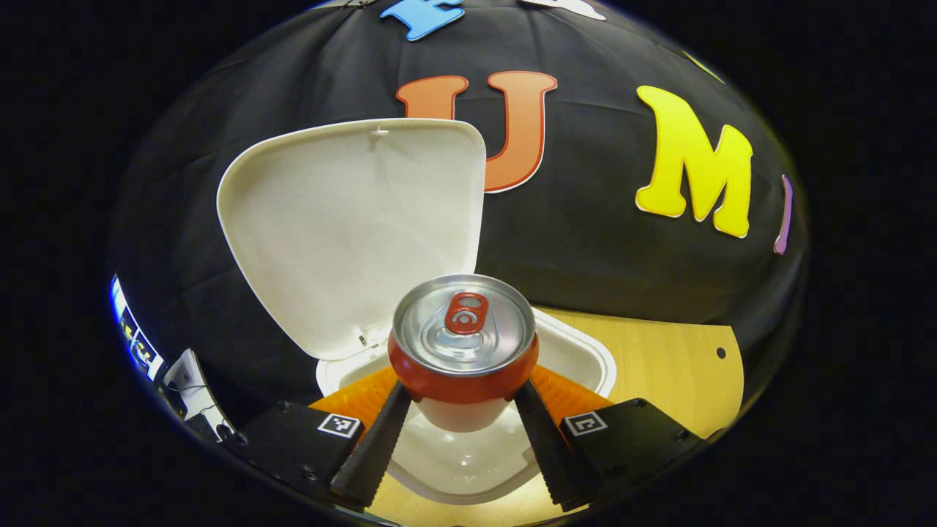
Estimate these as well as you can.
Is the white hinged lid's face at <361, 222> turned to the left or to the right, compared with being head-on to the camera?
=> right
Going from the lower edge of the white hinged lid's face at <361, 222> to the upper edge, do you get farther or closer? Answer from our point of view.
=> closer
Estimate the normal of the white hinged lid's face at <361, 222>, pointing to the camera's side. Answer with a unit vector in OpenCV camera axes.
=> [0.69, 0.38, -0.61]
